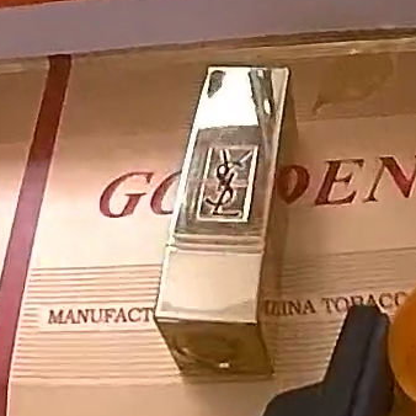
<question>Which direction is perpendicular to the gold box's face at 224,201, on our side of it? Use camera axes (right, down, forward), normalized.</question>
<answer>x=-0.17, y=-0.60, z=-0.78</answer>
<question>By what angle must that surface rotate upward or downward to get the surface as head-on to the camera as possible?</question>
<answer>Turn it 38 deg downward</answer>
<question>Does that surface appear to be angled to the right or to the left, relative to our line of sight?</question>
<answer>To the left</answer>
